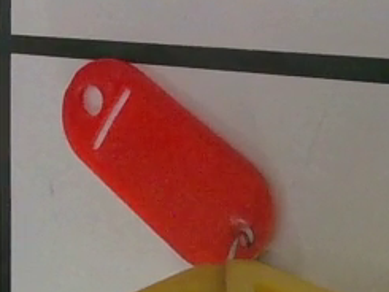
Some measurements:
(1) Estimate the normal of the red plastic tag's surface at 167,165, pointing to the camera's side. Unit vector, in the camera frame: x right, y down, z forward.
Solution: [-0.46, 0.14, -0.88]
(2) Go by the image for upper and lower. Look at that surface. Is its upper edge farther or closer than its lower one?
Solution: closer
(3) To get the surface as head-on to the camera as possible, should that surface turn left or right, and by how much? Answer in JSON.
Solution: {"turn": "right", "degrees": 30}
